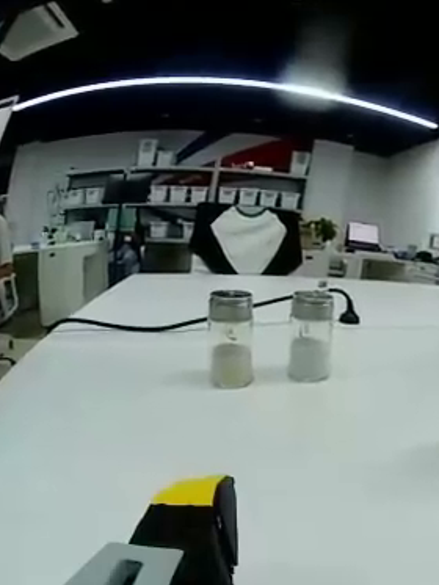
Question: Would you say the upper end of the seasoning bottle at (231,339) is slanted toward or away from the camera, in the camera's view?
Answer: Toward the camera.

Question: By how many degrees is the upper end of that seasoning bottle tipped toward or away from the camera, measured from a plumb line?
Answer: 2° away from the camera.

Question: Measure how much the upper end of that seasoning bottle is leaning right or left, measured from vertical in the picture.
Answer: 2° left.

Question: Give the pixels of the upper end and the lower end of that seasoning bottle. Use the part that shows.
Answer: (231,290) and (233,387)

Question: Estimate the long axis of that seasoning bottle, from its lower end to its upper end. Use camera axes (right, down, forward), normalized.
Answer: (0.00, -0.99, -0.15)

